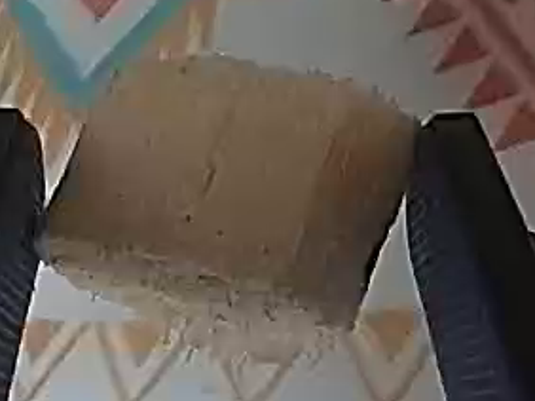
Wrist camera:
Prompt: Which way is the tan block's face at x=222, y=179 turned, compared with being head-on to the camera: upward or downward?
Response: up

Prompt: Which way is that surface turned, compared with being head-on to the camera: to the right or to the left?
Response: left

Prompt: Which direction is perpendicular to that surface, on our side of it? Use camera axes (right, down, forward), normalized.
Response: x=-0.15, y=-0.19, z=-0.97

